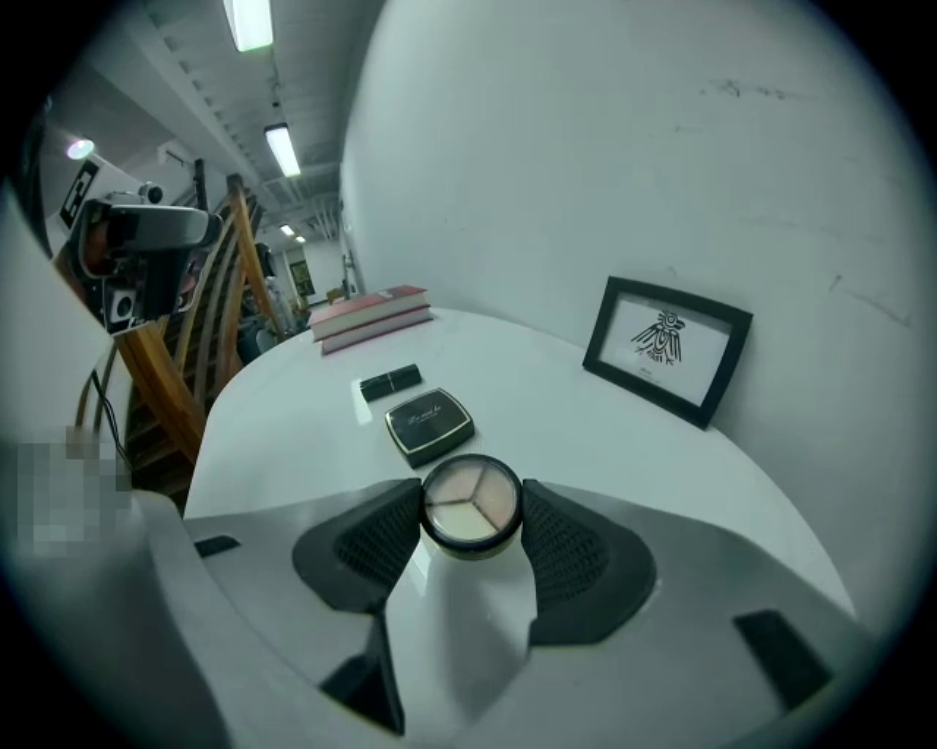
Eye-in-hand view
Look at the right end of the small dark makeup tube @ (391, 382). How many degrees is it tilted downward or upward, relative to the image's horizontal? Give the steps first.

Ends: right (419, 372); left (361, 392)
Result: up by 19 degrees

